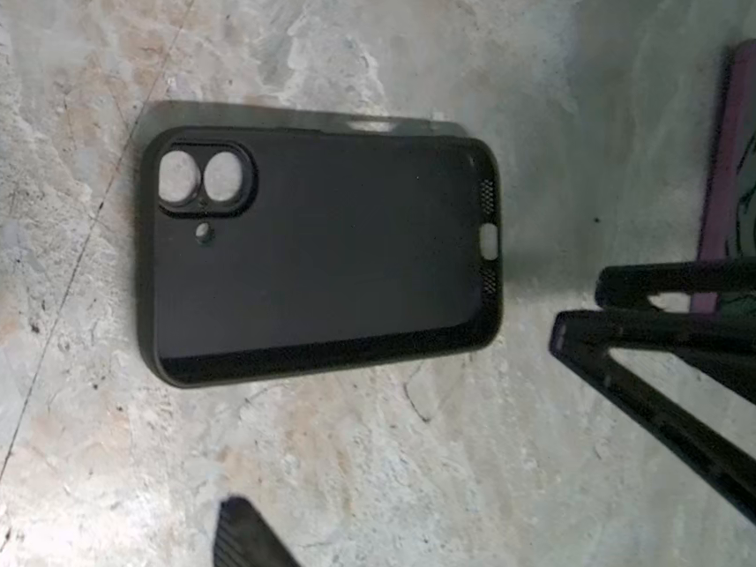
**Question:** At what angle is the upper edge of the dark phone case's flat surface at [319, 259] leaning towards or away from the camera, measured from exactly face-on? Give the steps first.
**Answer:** Normal (right, down, forward): [0.74, 0.08, -0.67]
Result: 4° towards.

